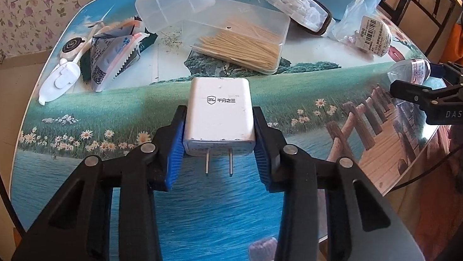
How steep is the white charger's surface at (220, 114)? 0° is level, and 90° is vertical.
1 degree
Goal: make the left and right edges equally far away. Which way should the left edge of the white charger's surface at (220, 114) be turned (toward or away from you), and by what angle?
Turn it 2 degrees away from me
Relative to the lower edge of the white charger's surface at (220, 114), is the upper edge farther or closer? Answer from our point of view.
Farther
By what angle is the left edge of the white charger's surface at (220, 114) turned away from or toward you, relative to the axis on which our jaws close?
0 degrees
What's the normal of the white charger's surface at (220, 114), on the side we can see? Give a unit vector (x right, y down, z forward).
[0.07, -0.43, -0.90]
